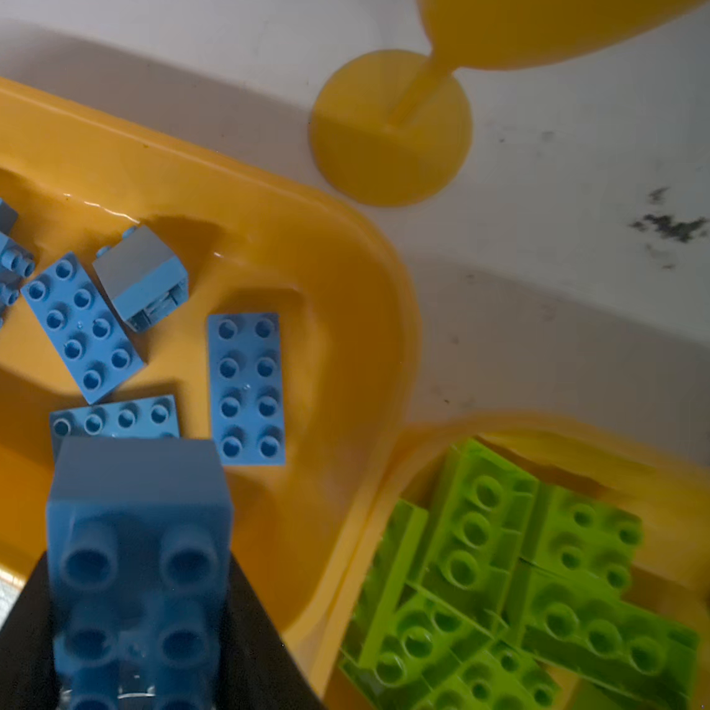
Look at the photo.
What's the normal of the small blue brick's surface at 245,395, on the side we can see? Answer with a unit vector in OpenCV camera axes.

(0.33, -0.03, -0.94)

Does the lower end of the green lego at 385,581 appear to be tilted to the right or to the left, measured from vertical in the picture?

To the left.

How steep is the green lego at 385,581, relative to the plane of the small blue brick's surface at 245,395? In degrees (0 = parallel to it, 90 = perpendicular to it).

0°.

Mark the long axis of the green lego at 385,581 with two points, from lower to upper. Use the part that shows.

356,664 and 413,503

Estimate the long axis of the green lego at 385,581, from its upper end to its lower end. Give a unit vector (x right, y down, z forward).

(-0.33, 0.93, -0.14)

